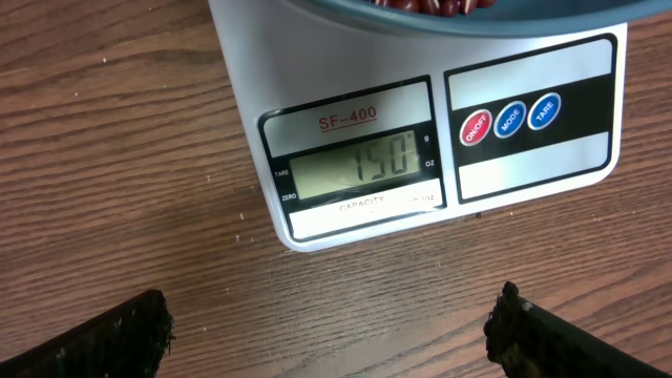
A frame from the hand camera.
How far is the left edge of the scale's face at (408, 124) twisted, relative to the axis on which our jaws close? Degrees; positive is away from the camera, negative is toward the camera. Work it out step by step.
Normal (right, down, forward): [0.06, 0.30, -0.95]
Line between the fingertips: [1.00, 0.01, 0.00]
Result: -4
